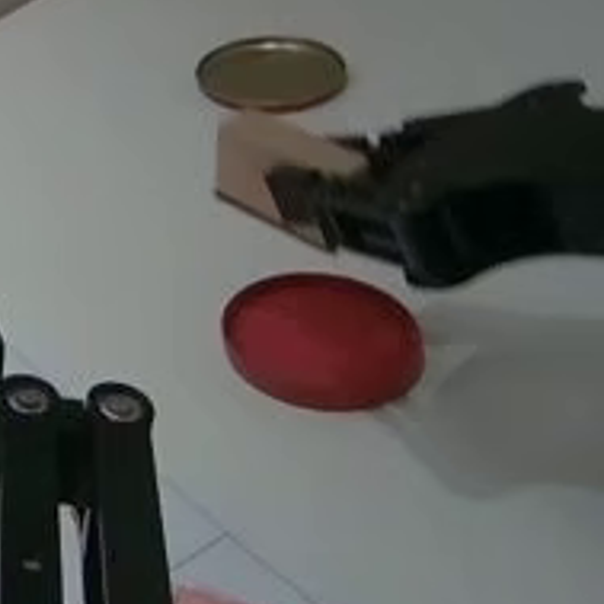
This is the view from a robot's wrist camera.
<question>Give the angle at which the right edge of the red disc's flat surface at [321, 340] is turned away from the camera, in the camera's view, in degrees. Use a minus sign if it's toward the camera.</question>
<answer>-3</answer>
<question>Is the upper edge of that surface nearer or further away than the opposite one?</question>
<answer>further away</answer>
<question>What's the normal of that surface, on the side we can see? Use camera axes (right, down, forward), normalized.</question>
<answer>[-0.05, -0.76, -0.65]</answer>
